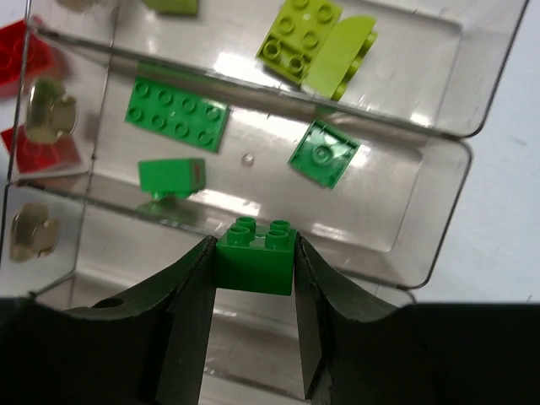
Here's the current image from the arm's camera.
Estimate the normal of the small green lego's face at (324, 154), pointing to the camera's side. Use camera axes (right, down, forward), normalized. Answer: (-0.19, 0.13, -0.97)
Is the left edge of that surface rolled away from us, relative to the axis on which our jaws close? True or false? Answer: True.
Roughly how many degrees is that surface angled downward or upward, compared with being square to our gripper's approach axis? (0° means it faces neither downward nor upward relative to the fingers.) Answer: Upward by 42°.
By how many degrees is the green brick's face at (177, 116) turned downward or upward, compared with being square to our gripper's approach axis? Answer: Upward by 42°.
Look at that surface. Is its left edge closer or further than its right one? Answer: Further.
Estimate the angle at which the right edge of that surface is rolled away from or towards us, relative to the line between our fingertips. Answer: Towards us by 5°.
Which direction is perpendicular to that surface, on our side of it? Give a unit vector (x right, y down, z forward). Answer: (-0.09, 0.13, -0.99)
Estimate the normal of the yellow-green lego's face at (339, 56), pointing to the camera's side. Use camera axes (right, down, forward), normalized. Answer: (-0.12, 0.12, -0.98)
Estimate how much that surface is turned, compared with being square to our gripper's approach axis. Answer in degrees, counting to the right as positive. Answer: -9
